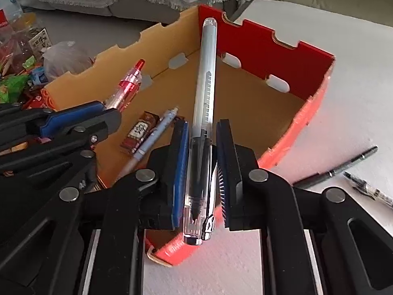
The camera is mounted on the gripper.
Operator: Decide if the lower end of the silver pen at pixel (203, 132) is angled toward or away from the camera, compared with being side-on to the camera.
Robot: Toward.
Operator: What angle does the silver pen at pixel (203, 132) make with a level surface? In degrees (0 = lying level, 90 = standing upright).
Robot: 17°.
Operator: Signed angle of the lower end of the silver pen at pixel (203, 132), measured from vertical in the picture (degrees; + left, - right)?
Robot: 3
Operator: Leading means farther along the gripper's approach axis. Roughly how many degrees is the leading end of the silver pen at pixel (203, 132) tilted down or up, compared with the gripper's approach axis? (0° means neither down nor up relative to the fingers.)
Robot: Up by 40°.
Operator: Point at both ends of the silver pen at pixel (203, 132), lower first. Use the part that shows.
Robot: (196, 245) and (209, 18)
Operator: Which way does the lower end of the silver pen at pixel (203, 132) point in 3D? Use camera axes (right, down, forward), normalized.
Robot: [-0.06, 0.96, -0.27]
